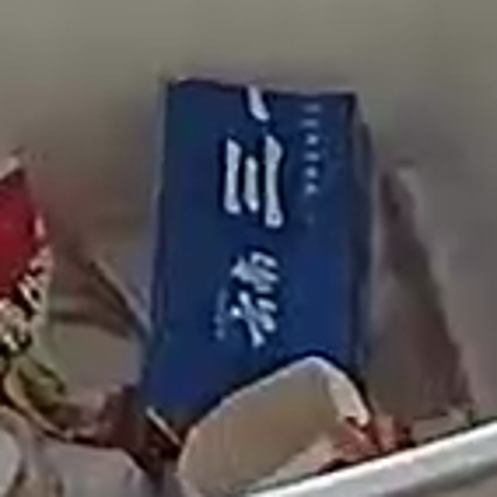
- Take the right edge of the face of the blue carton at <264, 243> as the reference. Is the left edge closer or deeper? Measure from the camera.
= closer
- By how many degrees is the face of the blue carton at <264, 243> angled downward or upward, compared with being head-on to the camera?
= up by 26 degrees
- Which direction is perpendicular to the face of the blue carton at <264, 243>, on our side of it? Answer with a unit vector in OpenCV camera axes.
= [0.28, -0.42, -0.86]
